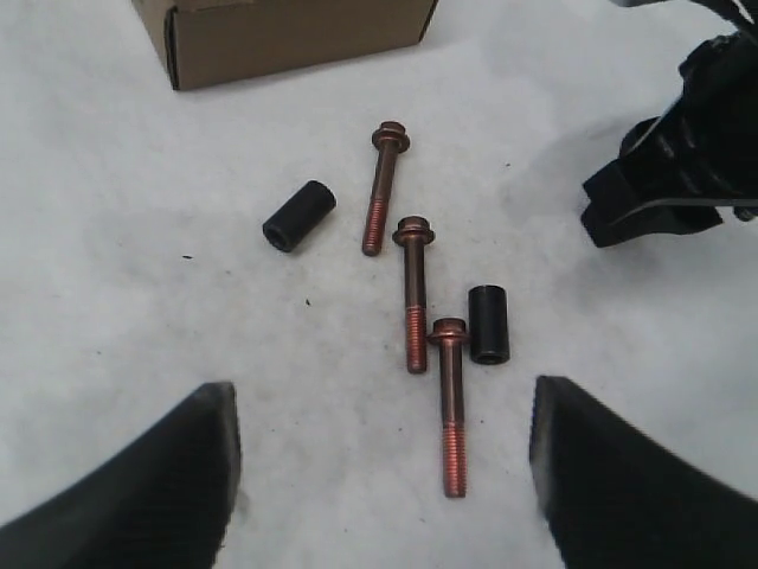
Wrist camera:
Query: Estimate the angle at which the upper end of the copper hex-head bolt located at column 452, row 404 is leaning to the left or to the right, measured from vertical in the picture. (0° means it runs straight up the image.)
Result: 2 deg to the left
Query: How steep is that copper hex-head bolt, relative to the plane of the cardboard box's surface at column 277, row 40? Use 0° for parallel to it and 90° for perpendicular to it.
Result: 63 deg
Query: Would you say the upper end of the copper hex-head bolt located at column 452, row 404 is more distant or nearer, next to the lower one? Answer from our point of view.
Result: more distant
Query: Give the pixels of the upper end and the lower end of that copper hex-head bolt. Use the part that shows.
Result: column 450, row 318 and column 455, row 497
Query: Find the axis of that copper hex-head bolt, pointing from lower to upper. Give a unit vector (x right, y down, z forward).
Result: [0.02, -0.94, 0.35]
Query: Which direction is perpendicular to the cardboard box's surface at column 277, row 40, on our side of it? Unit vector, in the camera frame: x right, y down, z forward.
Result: [0.44, 0.87, -0.23]
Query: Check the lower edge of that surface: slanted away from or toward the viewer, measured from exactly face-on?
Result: away from the viewer
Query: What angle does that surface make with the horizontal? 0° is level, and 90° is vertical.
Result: 89 deg
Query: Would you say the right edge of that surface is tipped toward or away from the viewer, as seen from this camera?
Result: away from the viewer
